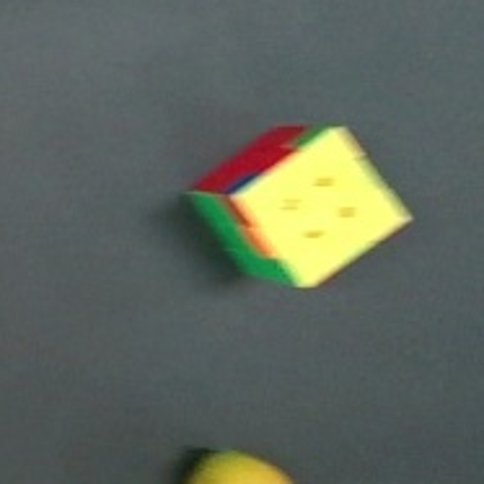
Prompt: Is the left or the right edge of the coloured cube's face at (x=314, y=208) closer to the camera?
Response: the left edge

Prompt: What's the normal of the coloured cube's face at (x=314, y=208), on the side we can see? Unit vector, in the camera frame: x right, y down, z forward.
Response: x=0.42, y=0.12, z=-0.90

